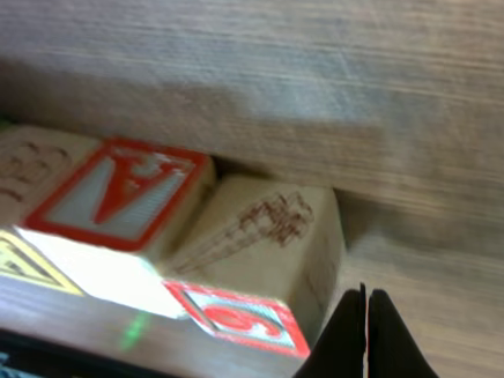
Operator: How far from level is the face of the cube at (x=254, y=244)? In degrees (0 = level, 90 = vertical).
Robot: 87 degrees
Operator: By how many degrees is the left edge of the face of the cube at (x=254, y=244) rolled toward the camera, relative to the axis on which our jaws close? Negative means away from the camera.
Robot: 0
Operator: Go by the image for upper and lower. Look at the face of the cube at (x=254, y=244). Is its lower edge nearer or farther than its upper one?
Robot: Nearer
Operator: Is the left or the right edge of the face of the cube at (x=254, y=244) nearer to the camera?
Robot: Right
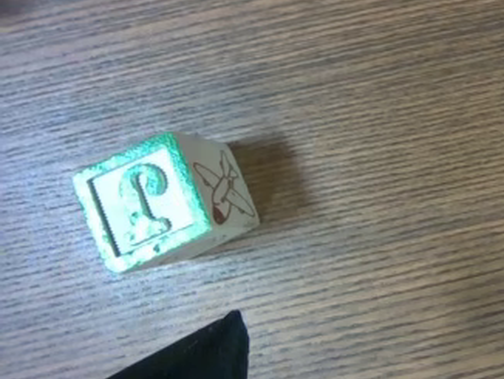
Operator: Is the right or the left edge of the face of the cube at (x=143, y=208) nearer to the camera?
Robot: Right
